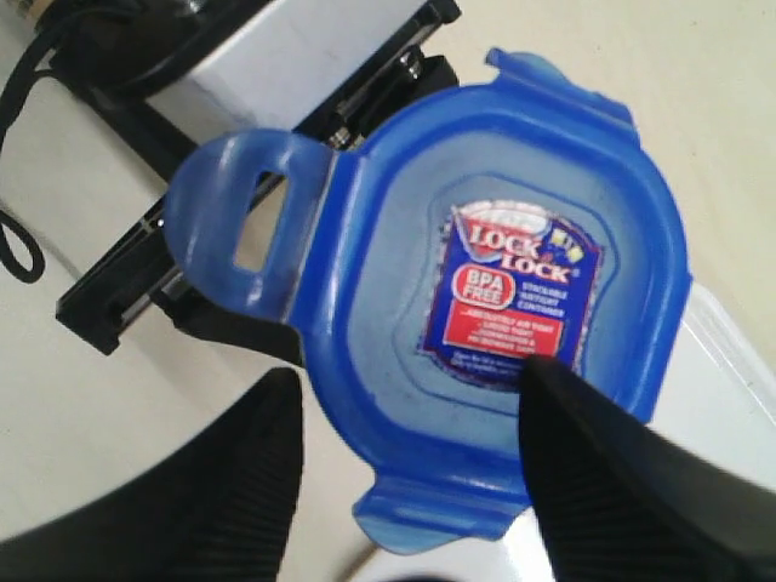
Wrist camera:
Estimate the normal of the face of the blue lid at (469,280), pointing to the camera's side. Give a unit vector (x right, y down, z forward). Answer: x=0.23, y=0.14, z=-0.96
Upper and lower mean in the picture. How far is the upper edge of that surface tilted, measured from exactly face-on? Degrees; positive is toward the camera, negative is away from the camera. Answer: 7
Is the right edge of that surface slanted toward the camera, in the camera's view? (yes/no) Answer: No.
